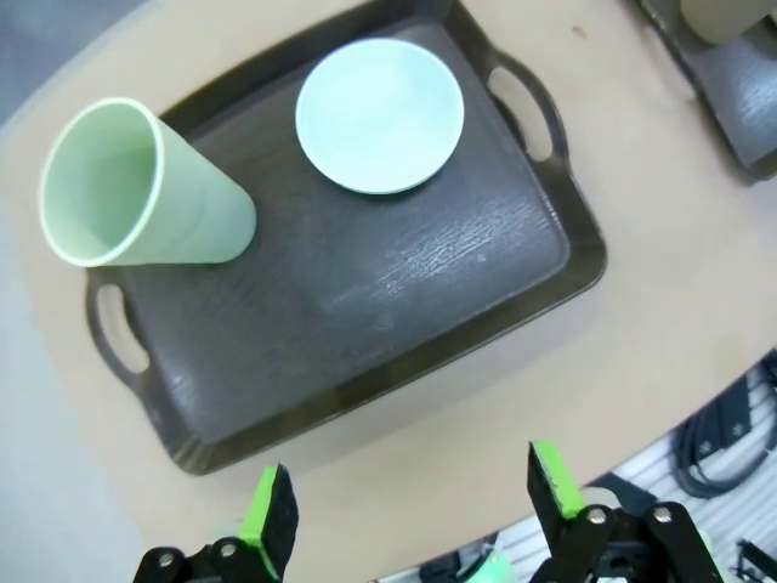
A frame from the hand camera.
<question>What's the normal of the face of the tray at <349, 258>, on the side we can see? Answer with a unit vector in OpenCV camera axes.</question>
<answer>[-0.06, 0.03, -1.00]</answer>
